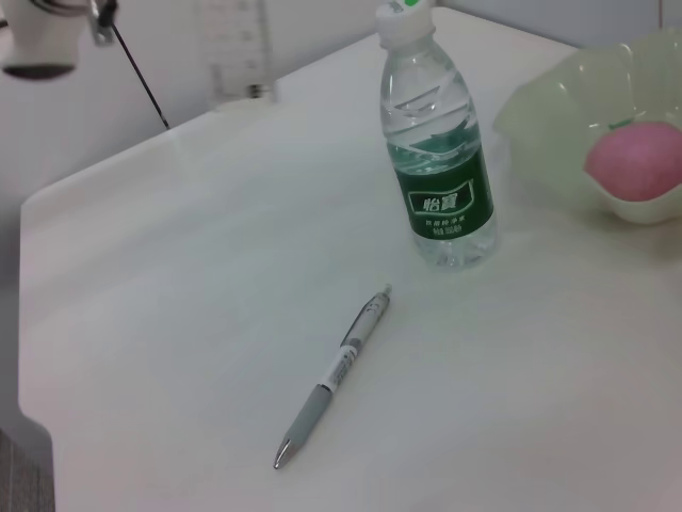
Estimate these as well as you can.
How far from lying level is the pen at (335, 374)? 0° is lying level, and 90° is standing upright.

2 deg

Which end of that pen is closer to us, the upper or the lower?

lower

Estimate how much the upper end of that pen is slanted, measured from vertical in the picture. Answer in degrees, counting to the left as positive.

-31

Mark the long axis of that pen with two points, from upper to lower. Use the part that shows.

(389, 284) and (277, 470)

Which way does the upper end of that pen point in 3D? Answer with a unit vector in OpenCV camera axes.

[0.44, -0.62, 0.64]

